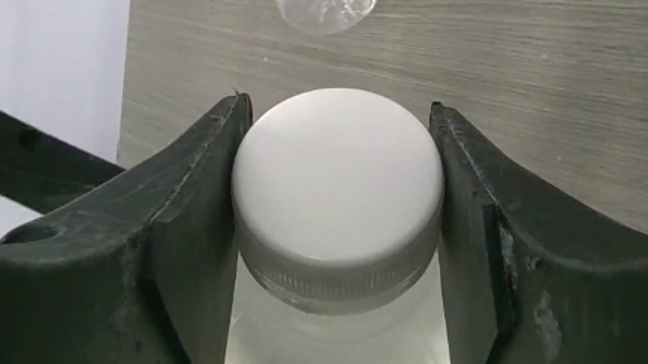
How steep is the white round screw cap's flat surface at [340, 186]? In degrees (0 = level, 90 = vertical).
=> 58°
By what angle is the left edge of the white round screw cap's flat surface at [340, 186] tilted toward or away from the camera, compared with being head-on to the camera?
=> Away by 2°
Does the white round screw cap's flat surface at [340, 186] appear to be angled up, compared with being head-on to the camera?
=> Yes
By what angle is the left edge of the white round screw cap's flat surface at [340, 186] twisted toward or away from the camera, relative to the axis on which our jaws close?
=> Away by 2°
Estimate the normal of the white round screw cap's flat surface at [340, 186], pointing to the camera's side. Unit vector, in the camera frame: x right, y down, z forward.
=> (-0.06, -0.50, -0.87)
